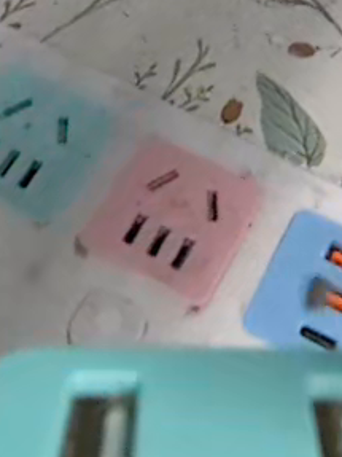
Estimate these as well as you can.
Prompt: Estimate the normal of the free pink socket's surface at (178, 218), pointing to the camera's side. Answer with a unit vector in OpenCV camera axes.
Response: x=0.02, y=-0.51, z=-0.86

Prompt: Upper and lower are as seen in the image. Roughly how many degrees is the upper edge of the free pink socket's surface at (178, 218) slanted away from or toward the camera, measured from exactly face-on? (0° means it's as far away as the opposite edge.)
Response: 31° away

